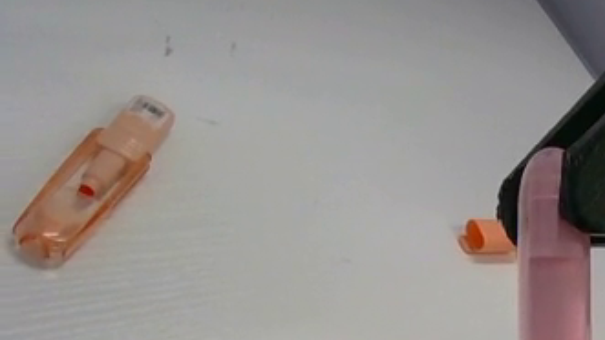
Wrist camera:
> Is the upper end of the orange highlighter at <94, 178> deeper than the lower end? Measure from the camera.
yes
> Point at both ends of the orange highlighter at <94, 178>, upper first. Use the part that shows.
<162, 103> and <24, 256>
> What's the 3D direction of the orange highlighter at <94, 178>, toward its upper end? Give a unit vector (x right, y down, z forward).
x=0.36, y=-0.57, z=0.74
